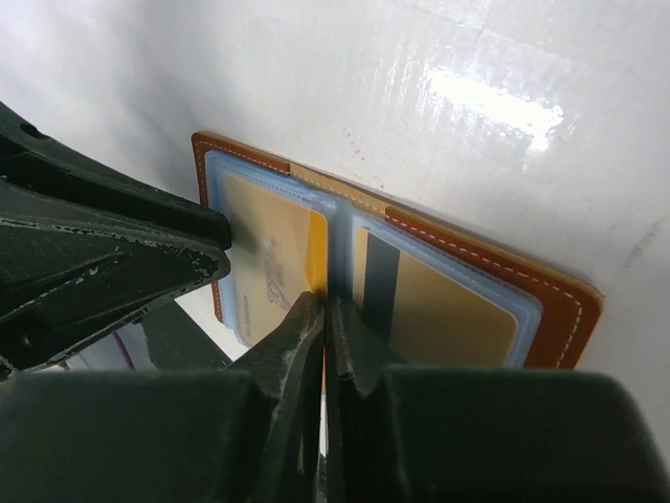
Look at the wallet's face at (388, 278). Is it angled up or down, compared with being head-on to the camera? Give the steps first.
Normal (right, down, forward): x=-0.64, y=0.39, z=-0.67
Result: down
